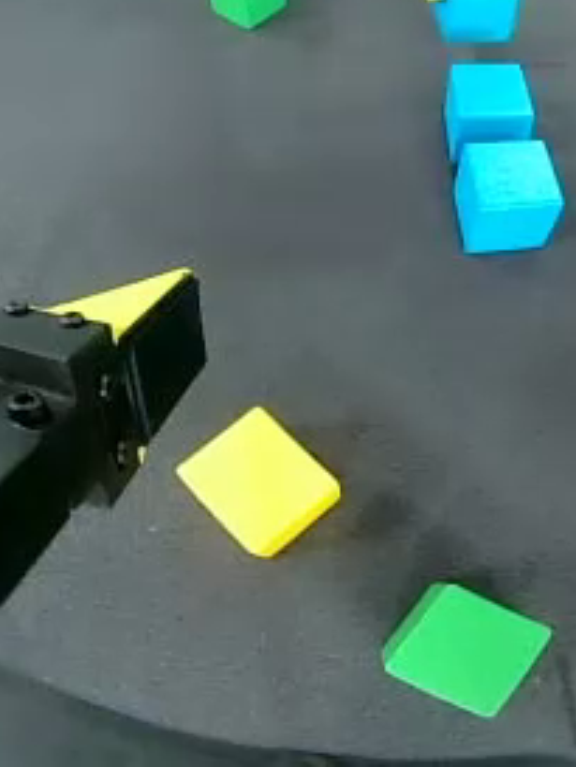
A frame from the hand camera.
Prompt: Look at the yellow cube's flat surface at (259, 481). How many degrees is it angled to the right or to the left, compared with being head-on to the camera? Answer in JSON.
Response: {"direction": "left", "degrees": 8}

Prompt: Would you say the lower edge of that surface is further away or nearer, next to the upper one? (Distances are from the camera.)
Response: nearer

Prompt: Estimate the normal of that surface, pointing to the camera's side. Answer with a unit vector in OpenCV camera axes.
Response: (-0.09, -0.33, -0.94)

